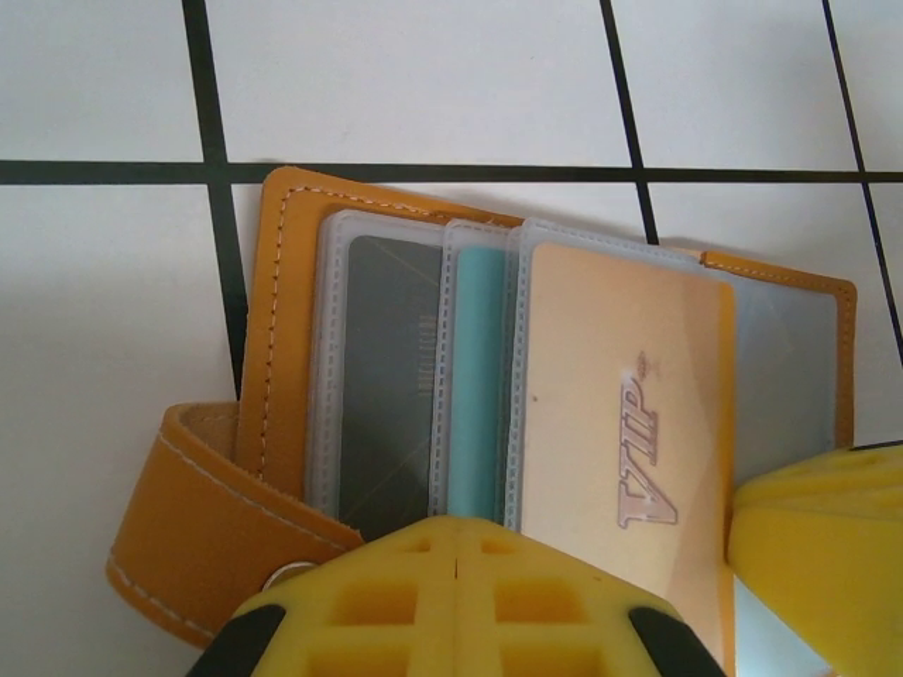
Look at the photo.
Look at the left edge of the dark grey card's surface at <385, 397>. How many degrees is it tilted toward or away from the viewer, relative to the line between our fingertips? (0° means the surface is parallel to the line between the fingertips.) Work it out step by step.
Normal (right, down, forward): x=0.32, y=-0.13, z=-0.94
Line between the fingertips: x=1.00, y=0.00, z=0.00
Result: toward by 19°
